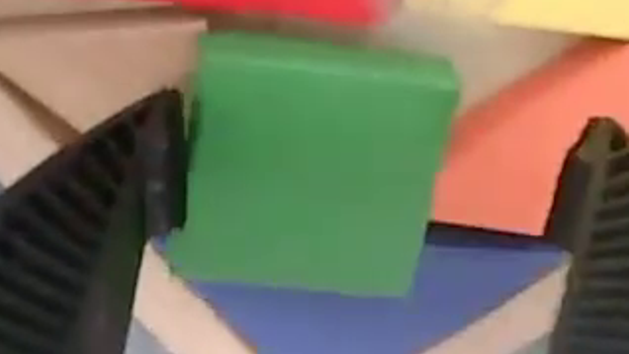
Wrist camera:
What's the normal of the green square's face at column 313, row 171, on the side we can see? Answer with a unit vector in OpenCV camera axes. [0.06, 0.53, -0.85]
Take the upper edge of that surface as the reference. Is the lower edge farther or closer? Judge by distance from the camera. Farther
